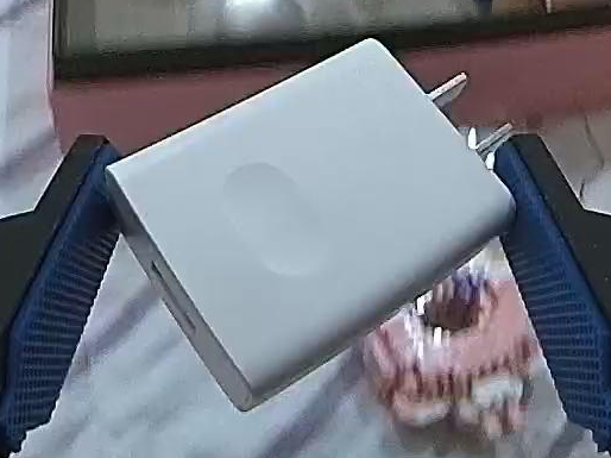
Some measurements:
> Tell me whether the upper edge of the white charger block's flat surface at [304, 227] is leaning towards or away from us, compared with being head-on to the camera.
Away
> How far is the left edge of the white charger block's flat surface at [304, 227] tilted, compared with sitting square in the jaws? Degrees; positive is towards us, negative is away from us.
6
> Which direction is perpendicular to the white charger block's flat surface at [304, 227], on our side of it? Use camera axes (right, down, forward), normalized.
x=0.13, y=-0.35, z=-0.93
